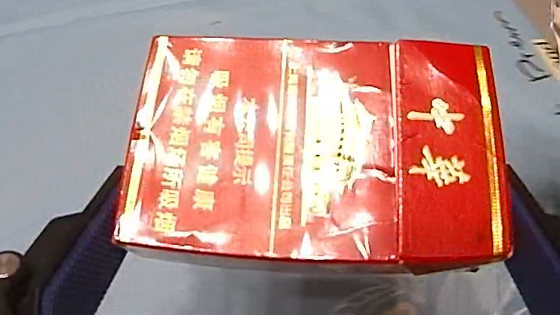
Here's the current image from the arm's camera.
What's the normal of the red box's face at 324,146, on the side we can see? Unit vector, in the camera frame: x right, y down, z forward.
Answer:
(-0.07, -0.31, -0.95)
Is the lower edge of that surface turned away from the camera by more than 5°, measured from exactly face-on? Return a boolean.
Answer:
false
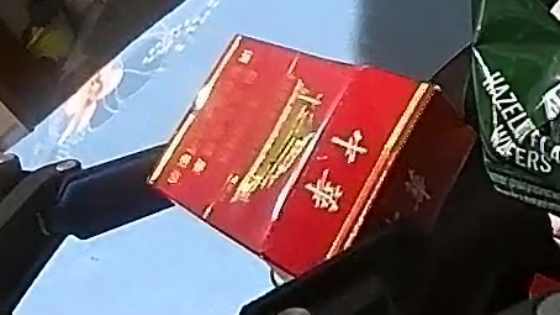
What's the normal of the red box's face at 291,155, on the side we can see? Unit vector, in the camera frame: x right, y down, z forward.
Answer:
(-0.64, -0.48, -0.60)
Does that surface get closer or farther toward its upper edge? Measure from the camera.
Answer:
farther
